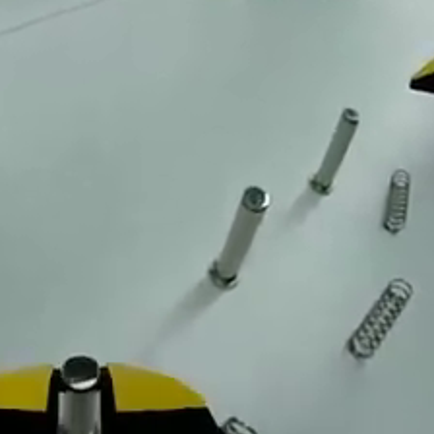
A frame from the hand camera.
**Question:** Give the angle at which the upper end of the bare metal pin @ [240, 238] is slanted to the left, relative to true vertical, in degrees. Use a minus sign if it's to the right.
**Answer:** -1

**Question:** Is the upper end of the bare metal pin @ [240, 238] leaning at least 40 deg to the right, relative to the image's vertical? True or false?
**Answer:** false

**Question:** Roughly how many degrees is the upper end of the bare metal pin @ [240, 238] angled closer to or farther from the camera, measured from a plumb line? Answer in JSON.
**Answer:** {"direction": "farther", "degrees": 1}

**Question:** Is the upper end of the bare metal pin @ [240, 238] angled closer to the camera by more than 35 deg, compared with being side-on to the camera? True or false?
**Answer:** true

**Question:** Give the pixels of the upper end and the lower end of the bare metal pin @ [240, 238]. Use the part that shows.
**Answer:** [260, 188] and [217, 286]

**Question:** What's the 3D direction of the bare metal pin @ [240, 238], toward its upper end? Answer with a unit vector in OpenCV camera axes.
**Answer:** [0.22, -0.65, -0.73]

